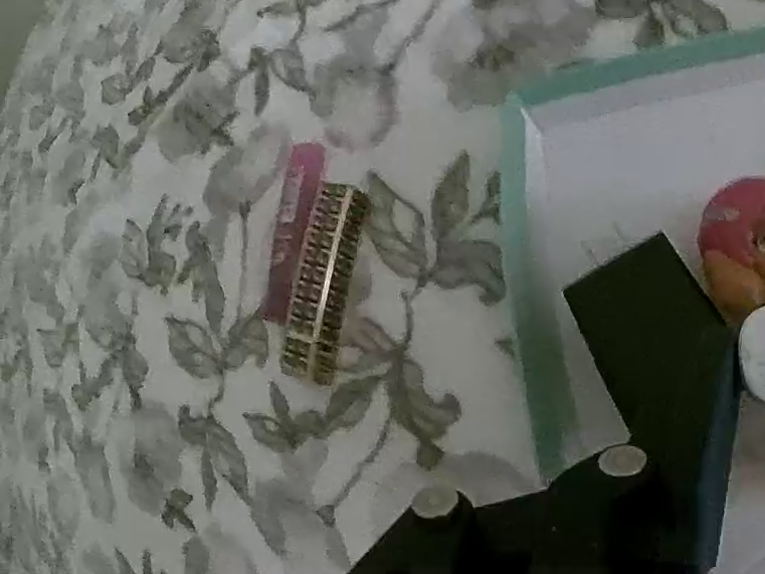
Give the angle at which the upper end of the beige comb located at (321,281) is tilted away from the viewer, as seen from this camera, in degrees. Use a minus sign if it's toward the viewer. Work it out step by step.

Ends: upper (344,183); lower (306,381)
Axis, lower to upper (right, down, forward): x=0.21, y=-0.97, z=0.13
Result: 6

